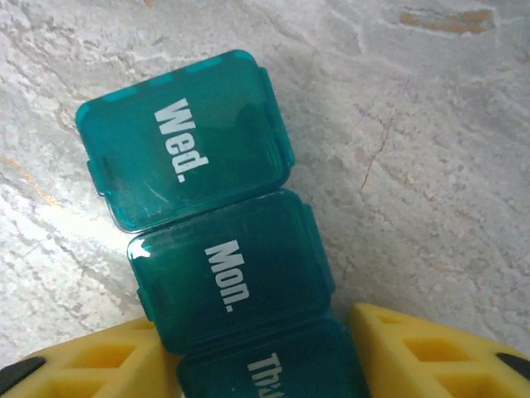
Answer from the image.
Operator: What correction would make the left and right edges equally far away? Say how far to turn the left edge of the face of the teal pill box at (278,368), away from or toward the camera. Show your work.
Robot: Normal (right, down, forward): x=0.04, y=0.13, z=-0.99
Result: turn it 5 deg away from the camera
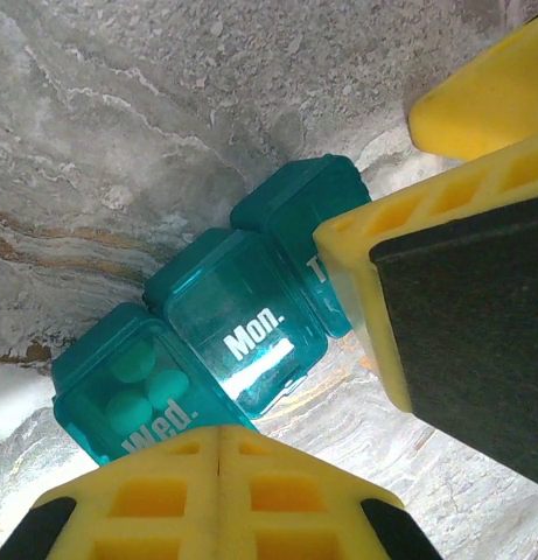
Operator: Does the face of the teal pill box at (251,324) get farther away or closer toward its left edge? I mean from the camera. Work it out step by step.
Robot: Normal (right, down, forward): x=0.47, y=0.10, z=-0.88
Result: closer
